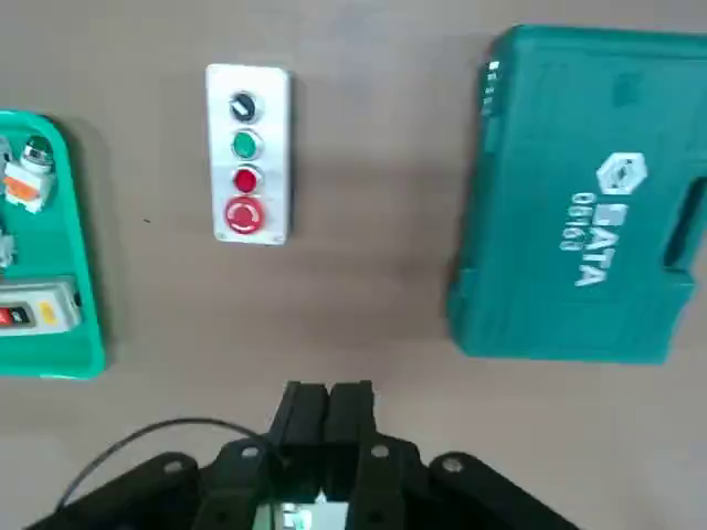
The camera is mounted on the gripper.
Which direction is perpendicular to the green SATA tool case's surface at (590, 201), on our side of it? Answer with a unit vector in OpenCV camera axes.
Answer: x=0.00, y=0.38, z=-0.93
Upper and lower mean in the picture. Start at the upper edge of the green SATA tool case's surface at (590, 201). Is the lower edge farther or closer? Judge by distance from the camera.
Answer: farther
